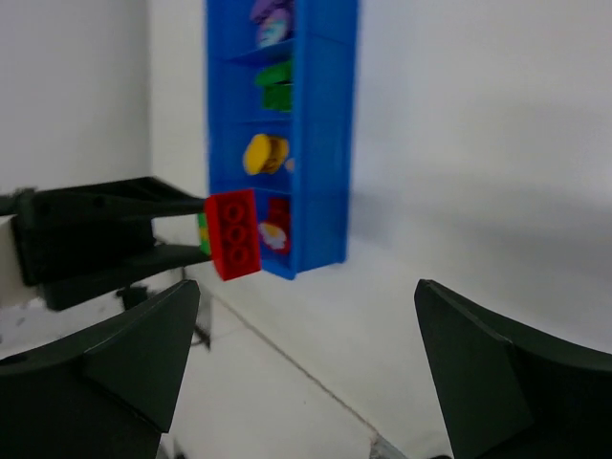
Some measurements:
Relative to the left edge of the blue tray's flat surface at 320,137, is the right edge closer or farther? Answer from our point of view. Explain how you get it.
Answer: Normal (right, down, forward): [0.69, 0.17, -0.70]
Result: farther
